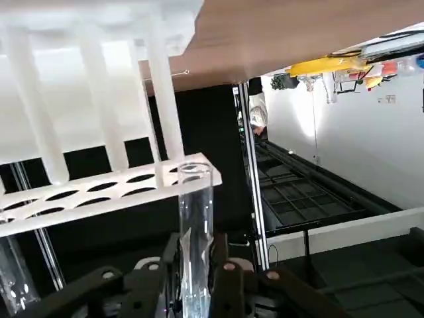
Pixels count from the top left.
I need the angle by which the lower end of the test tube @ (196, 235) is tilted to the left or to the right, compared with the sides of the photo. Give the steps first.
Ends: lower (192, 317); upper (200, 163)
Result: Left by 3°
